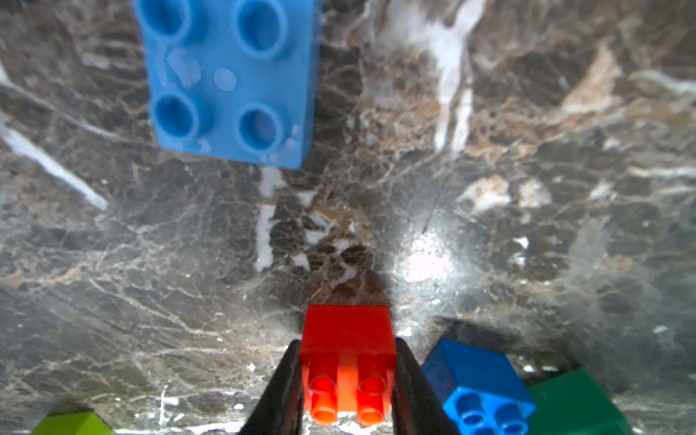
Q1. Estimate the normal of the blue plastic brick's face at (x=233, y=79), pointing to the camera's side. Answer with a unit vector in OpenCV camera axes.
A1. (0.03, 0.47, -0.88)

